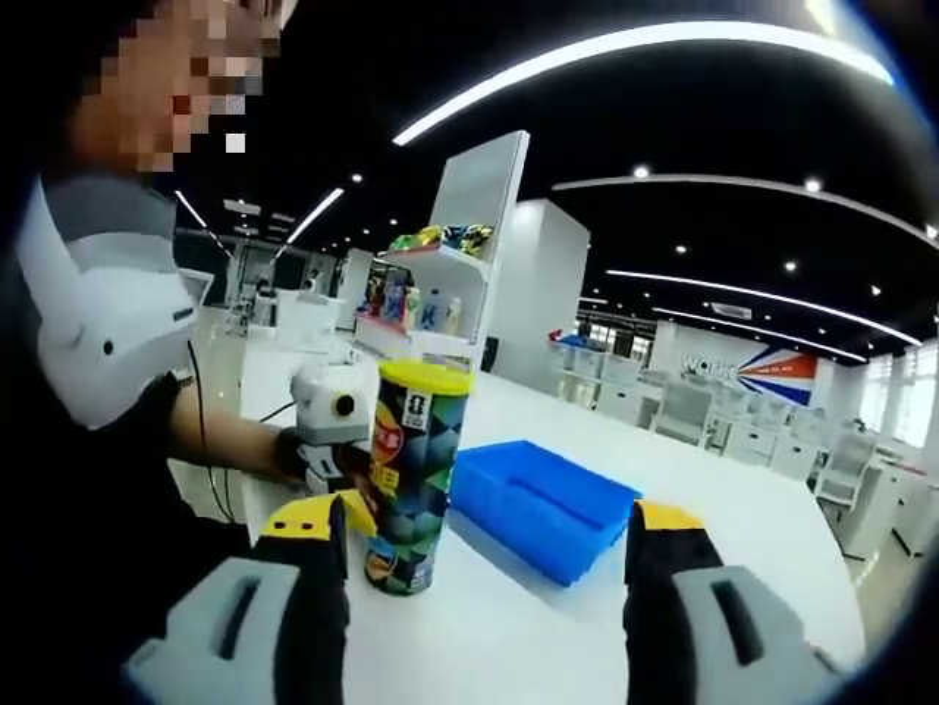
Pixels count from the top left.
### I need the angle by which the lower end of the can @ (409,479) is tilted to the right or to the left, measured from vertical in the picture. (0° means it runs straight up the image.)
7° to the left

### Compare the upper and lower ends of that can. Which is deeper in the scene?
the lower end

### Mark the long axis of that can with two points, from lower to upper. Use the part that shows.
(399,594) and (426,362)

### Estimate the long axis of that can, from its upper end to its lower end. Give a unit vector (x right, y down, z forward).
[-0.19, 0.98, 0.11]

